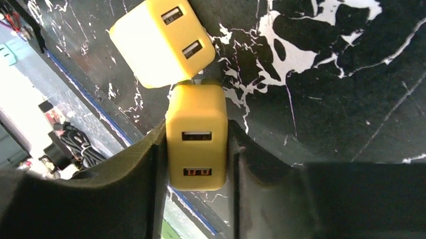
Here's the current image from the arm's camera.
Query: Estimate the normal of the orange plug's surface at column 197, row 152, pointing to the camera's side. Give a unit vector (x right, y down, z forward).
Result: [0.02, 0.42, -0.91]
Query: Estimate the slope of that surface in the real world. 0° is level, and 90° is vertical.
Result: 48°
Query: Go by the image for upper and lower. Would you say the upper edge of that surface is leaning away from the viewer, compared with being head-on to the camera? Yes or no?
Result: no
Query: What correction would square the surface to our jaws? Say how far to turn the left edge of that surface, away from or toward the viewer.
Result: 0°
